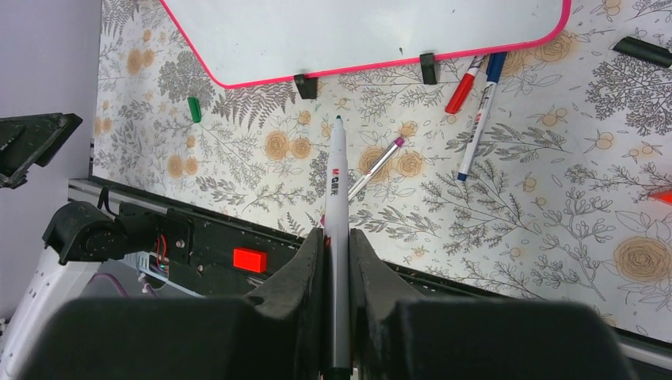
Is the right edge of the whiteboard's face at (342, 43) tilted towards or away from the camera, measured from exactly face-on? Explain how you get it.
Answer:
Normal (right, down, forward): (-0.36, 0.74, -0.57)
Result: towards the camera
